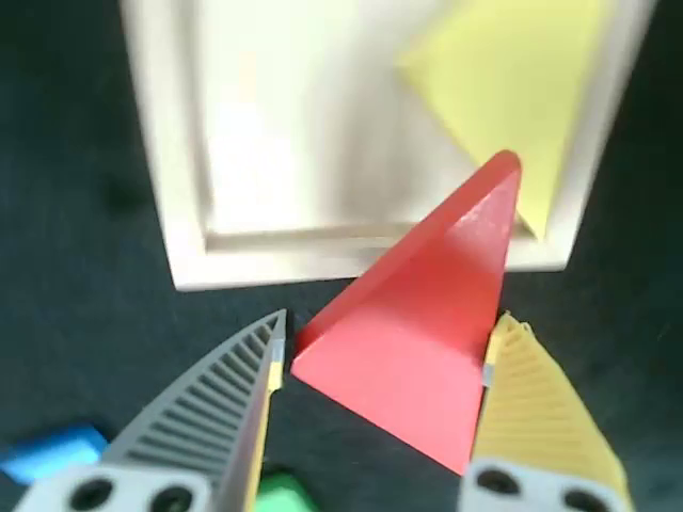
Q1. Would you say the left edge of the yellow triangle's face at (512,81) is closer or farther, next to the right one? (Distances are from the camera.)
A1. closer

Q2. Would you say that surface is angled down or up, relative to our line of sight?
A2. down

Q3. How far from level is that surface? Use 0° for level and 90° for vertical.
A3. 1 deg

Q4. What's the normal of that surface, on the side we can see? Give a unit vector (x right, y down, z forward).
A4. [0.09, 0.45, -0.89]

